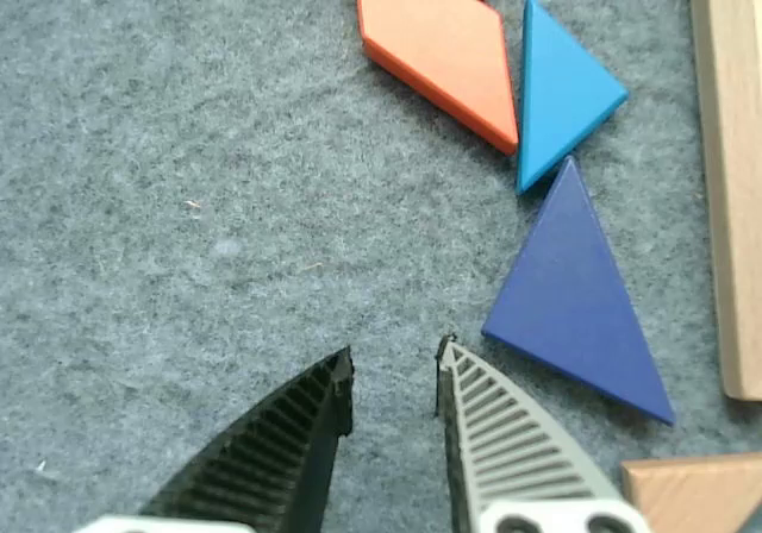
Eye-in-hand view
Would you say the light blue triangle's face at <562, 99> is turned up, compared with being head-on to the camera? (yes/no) yes
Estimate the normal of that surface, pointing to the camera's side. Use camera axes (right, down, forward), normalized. (-0.12, -0.11, -0.99)
